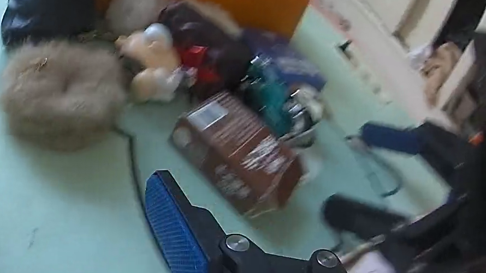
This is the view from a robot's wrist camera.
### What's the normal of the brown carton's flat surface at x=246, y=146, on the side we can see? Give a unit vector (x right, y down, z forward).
(0.46, -0.66, -0.60)

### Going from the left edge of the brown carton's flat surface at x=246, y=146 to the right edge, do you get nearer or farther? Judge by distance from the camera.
Farther.

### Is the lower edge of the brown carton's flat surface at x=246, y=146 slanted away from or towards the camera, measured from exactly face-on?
Towards the camera.

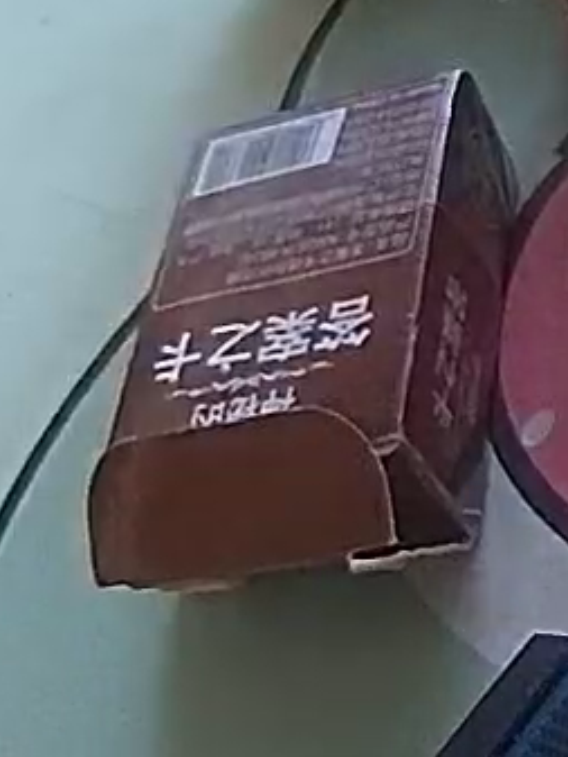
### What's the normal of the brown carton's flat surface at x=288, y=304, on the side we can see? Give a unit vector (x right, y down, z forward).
(-0.48, -0.61, -0.63)

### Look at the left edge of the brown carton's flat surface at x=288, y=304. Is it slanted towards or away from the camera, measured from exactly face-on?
Away from the camera.

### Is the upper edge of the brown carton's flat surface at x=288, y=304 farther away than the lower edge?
Yes.

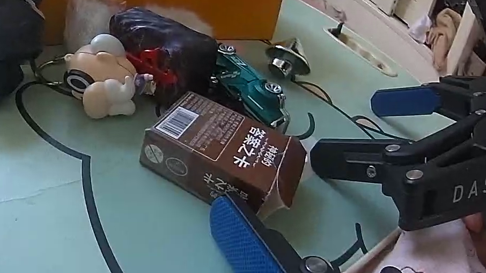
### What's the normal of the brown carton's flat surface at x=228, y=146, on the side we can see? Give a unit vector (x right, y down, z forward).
(0.27, -0.76, -0.59)

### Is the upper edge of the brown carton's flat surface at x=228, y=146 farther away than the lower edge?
Yes.

